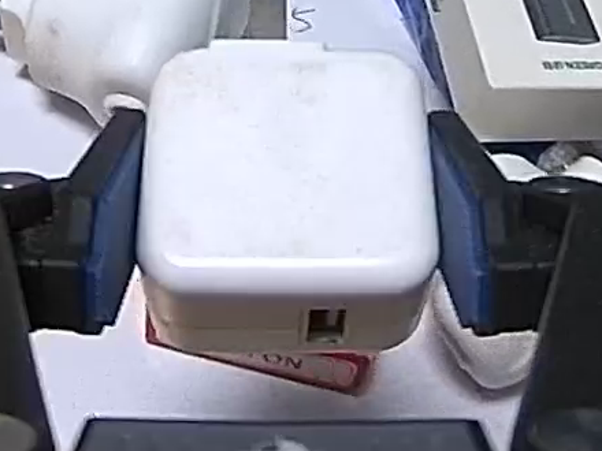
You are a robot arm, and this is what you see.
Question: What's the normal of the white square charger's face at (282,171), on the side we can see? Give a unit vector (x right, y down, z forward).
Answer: x=0.02, y=-0.50, z=-0.87

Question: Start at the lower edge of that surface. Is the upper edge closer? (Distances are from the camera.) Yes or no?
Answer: no

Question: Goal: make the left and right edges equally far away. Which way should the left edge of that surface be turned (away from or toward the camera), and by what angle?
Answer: 0°

